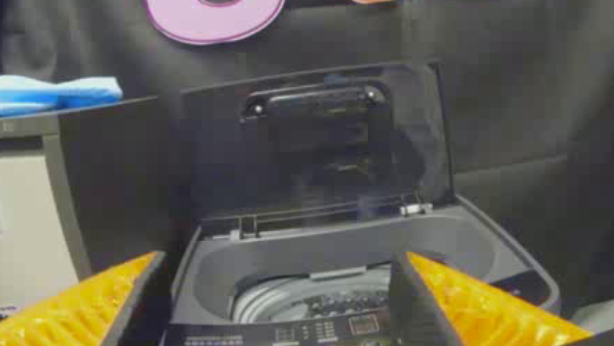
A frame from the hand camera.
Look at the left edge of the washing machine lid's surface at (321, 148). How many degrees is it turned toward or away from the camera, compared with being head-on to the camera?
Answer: 5° toward
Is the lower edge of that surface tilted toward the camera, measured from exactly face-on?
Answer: no
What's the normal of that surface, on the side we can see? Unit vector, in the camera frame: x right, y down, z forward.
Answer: (0.05, 0.27, -0.96)
